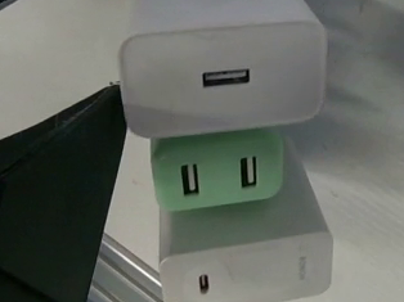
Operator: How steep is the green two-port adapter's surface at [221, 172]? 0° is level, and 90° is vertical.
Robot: 35 degrees
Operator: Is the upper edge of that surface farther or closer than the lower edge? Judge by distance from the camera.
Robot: closer
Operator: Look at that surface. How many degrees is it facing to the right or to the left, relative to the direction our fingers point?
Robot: 11 degrees right
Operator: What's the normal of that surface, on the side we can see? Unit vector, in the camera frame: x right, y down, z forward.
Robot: (0.04, 0.49, -0.87)
